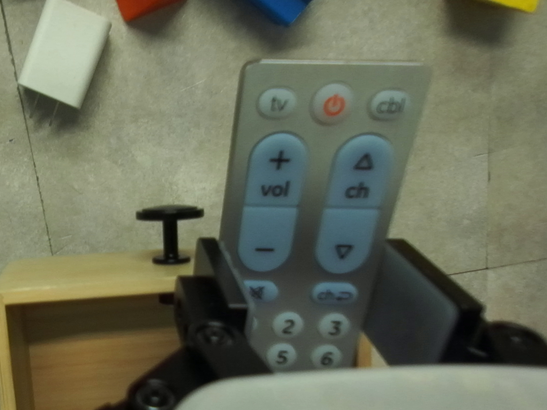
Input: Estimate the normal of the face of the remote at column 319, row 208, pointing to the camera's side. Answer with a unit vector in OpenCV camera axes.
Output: (0.26, 0.34, -0.90)
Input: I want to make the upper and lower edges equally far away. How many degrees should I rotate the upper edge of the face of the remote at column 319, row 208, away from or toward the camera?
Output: Turn it away from the camera by 21 degrees.
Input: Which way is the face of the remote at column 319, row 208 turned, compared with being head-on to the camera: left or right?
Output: Right.
